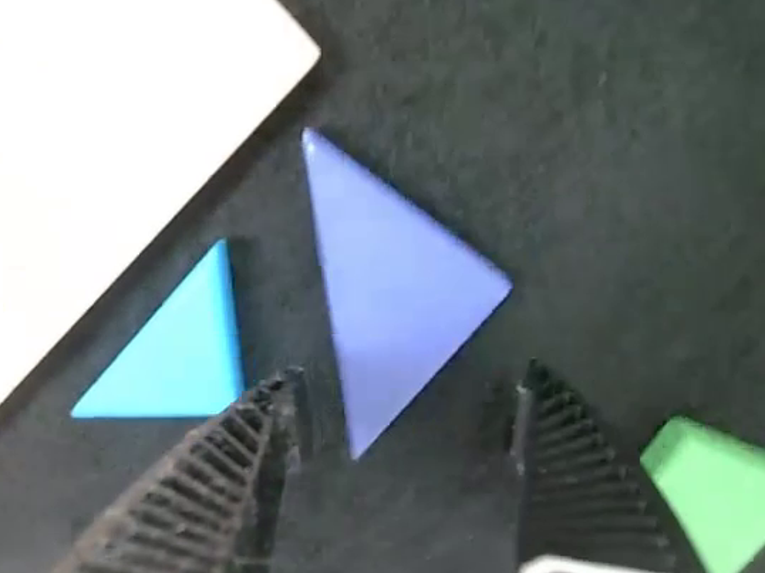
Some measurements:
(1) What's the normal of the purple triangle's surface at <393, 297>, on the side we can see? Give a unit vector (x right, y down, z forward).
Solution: [0.02, 0.38, -0.93]
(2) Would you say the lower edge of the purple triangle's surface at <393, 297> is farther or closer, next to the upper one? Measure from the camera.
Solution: farther
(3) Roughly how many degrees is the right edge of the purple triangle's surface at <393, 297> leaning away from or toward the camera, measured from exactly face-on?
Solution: 2° away
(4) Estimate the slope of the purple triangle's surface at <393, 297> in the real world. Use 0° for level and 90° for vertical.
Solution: 2°
